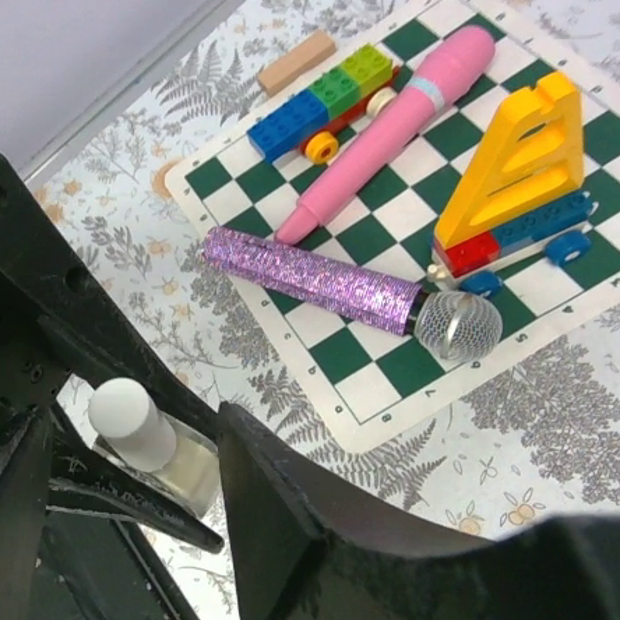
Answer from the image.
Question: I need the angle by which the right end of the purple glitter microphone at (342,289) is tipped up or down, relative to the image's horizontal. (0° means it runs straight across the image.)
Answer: down by 19 degrees

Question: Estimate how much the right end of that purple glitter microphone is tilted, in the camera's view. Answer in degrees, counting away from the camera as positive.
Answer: -18

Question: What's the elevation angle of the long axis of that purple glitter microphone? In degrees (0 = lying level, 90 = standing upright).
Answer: 3 degrees

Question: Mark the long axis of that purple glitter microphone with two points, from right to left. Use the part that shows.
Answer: (498,342) and (205,242)

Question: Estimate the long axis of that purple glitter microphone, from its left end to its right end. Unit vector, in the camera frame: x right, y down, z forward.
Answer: (0.88, 0.34, -0.32)

